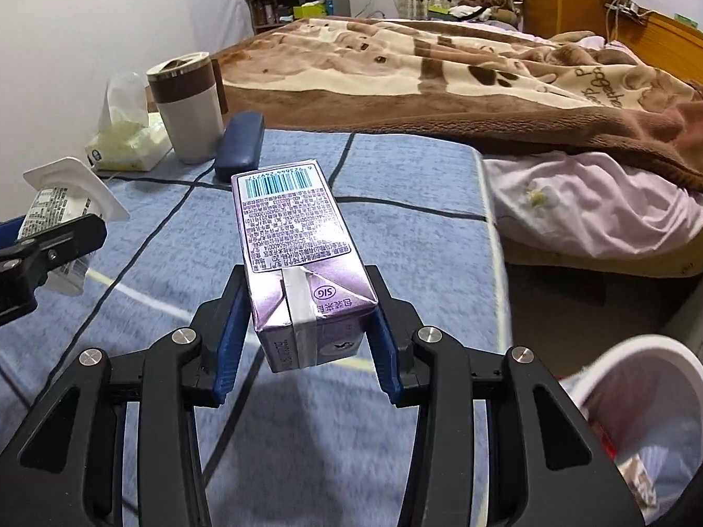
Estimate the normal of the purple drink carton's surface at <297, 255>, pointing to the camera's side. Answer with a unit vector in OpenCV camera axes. (0.03, -0.50, -0.87)
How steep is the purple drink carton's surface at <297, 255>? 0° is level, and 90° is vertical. 10°.
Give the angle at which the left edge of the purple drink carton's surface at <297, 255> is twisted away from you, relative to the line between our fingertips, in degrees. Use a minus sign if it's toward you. 6
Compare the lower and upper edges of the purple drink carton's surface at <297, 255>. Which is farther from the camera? Upper.
